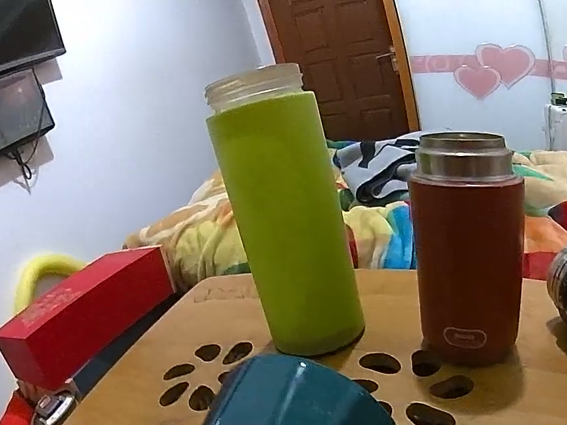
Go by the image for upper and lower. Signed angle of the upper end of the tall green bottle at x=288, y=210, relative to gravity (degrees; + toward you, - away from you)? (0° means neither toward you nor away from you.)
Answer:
-1
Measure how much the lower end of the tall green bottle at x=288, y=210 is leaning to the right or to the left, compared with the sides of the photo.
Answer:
16° right
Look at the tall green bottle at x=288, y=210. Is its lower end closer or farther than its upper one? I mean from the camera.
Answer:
Farther
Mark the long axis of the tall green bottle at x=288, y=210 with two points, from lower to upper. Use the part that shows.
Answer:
x=327, y=354 and x=247, y=70
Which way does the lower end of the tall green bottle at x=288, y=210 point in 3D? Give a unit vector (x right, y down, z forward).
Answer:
(0.26, 0.94, 0.23)
